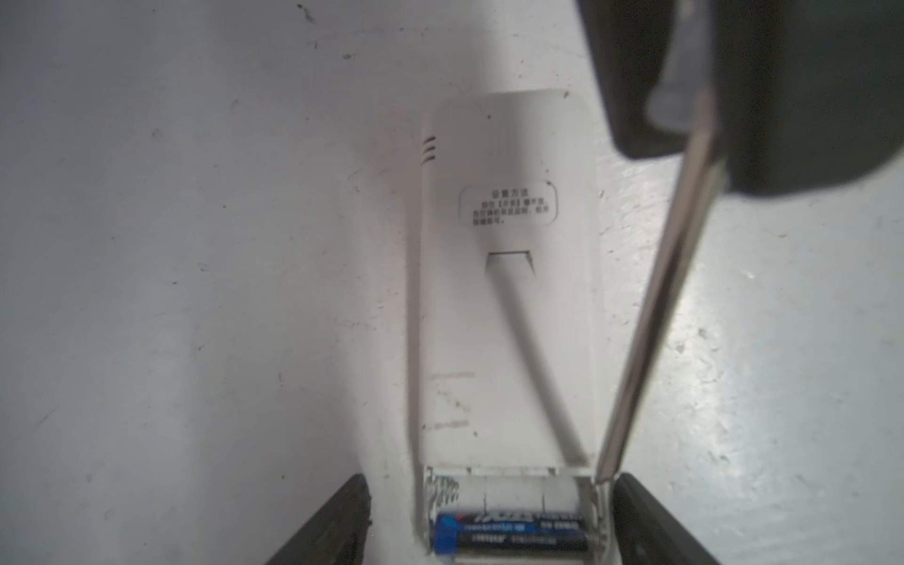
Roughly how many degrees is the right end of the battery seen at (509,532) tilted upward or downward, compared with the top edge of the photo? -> 0°
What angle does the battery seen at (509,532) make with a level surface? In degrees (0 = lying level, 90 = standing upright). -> 0°
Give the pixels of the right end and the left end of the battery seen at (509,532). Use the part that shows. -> (587,532) and (434,533)
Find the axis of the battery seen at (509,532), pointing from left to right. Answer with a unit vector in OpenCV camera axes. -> [0.98, -0.06, -0.16]
